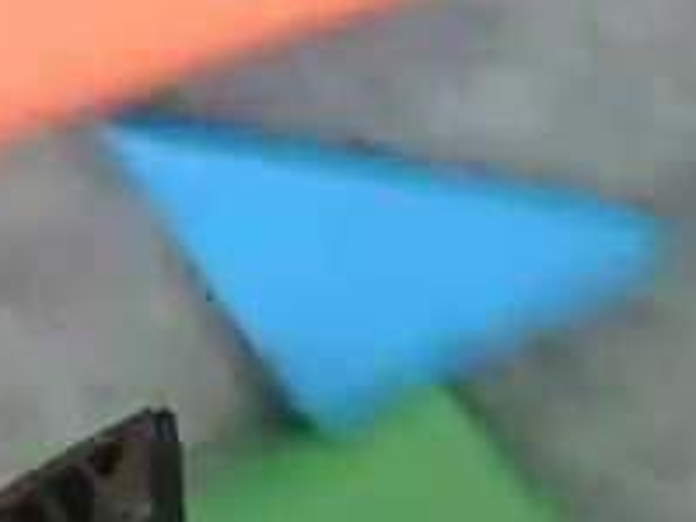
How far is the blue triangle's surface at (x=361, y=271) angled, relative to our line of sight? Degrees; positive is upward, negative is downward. -23
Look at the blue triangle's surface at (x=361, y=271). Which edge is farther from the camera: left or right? right
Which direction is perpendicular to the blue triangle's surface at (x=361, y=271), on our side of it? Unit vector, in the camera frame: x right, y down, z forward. x=0.25, y=0.37, z=-0.90
